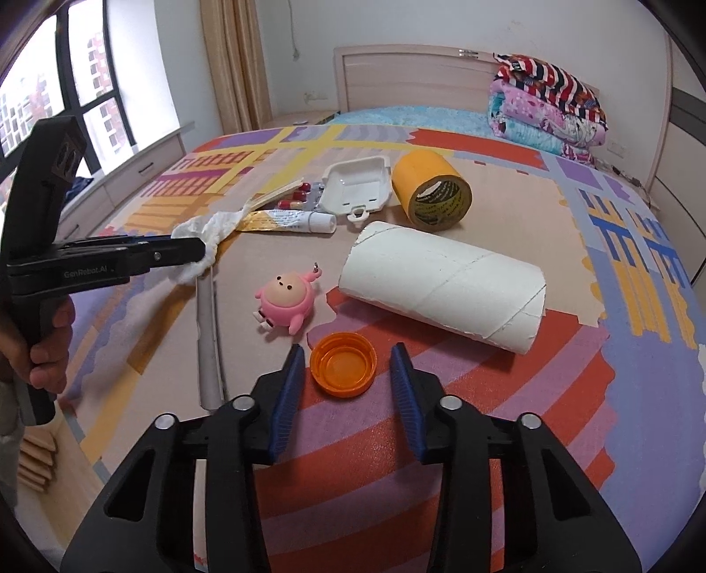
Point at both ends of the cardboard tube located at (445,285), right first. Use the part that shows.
(541,319) and (346,253)
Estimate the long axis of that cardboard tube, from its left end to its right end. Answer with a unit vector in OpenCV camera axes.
(0.86, 0.31, -0.41)
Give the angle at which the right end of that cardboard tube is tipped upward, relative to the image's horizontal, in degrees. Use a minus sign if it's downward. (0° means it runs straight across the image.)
-19
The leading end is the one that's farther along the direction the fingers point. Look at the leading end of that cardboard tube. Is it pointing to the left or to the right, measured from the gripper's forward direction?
left
